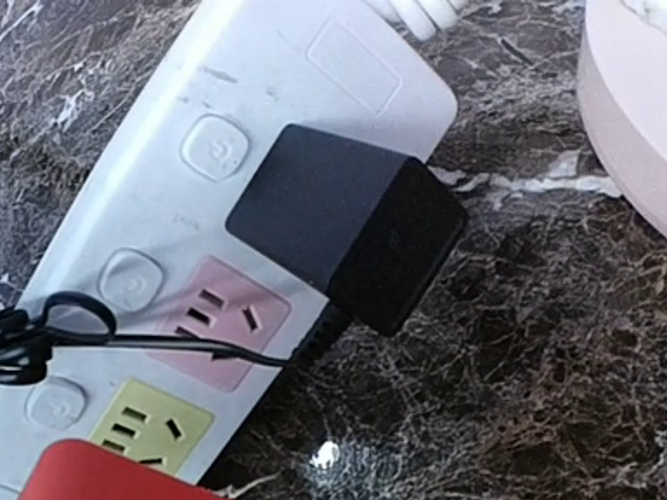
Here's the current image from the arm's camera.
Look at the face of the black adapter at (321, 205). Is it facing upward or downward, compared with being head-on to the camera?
up
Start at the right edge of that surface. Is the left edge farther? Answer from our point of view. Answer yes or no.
yes
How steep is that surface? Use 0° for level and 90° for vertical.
19°
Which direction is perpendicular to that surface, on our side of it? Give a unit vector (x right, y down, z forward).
(-0.66, -0.45, -0.61)
